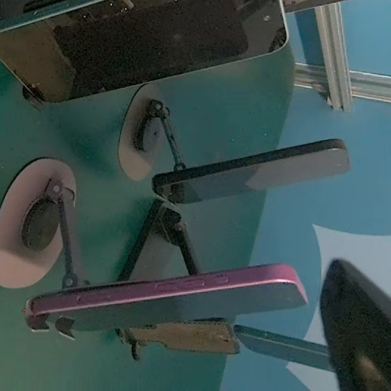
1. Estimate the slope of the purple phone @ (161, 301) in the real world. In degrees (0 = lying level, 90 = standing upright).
62°
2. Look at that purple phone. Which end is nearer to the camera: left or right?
The right end
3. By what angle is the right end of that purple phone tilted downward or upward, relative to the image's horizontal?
Upward by 6°
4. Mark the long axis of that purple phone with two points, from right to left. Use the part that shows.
(303, 285) and (24, 317)
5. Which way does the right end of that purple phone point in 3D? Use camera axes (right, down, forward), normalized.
(0.97, -0.19, -0.17)
